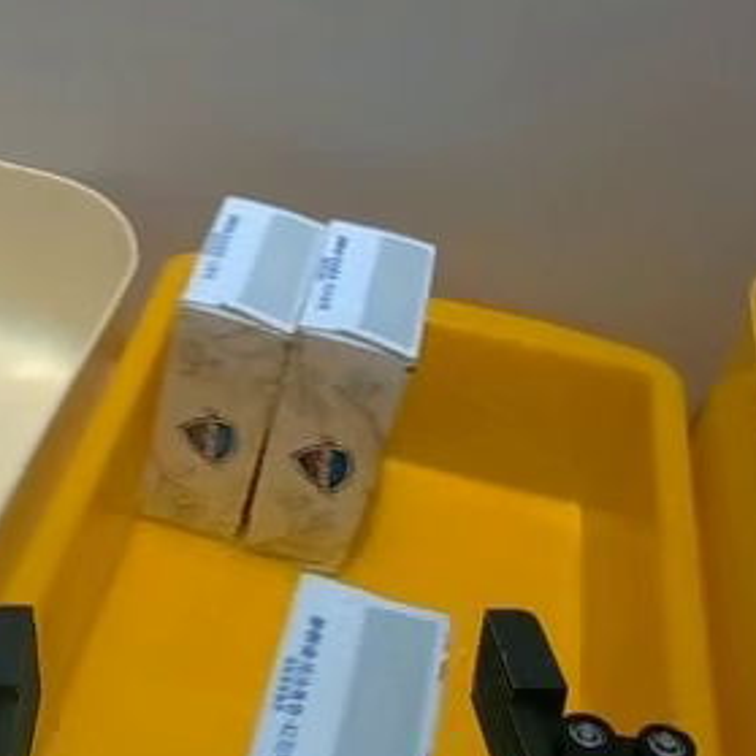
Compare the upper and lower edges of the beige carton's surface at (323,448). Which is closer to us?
Upper.
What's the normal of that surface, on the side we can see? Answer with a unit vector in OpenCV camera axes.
x=-0.16, y=0.60, z=-0.78
